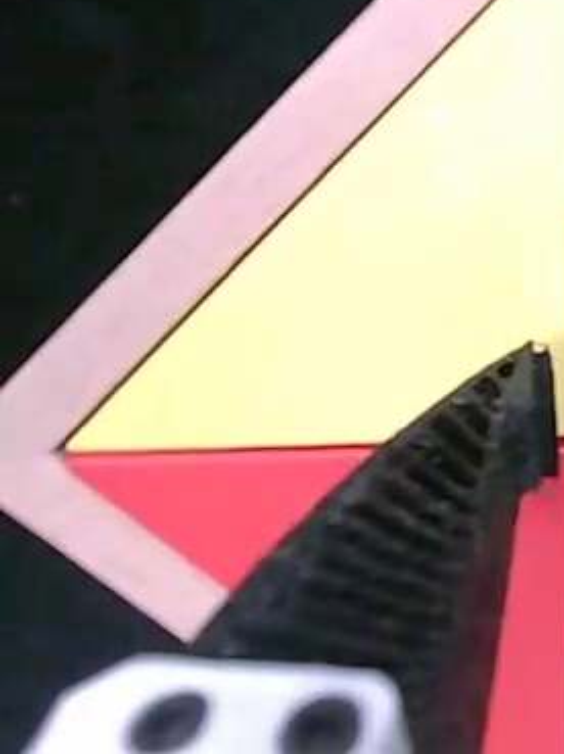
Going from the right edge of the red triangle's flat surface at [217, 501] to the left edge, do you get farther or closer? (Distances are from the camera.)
farther
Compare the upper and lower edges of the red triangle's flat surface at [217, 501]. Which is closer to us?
upper
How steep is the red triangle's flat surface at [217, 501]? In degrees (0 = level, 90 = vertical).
3 deg
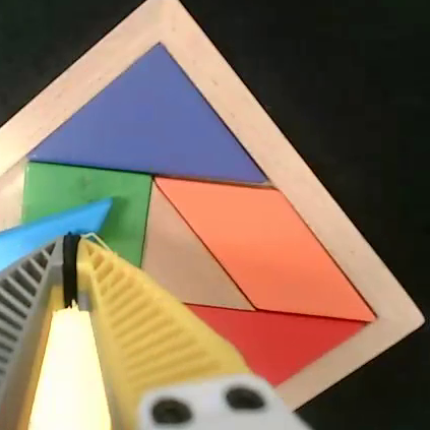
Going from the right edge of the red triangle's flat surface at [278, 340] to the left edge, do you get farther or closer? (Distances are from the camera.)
closer
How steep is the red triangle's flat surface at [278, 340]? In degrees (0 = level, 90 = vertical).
2 deg
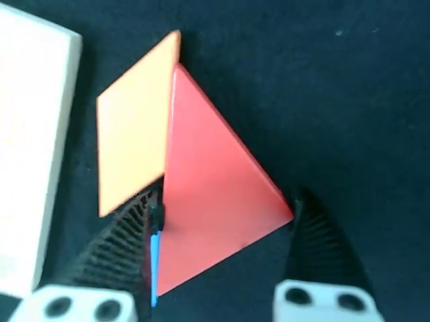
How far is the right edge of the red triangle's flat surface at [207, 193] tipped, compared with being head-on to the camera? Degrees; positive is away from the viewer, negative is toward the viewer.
-5
